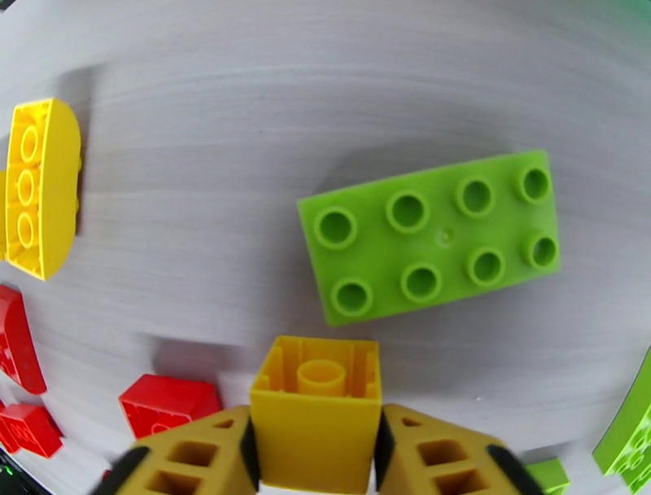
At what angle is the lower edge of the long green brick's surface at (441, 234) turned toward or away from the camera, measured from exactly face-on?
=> 8° away.
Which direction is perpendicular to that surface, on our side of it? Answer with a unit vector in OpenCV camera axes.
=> [-0.14, 0.17, -0.98]
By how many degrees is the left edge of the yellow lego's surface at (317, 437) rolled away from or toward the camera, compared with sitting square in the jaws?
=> 6° away.
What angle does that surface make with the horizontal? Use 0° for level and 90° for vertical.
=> 3°.
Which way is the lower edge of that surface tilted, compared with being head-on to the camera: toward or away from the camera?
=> Away.
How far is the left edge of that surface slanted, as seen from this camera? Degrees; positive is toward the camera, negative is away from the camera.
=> -9
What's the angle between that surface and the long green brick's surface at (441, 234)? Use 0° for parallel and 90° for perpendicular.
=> 3°.
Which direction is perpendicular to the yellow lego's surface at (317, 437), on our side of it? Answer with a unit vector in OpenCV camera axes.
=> [-0.10, 0.15, -0.98]
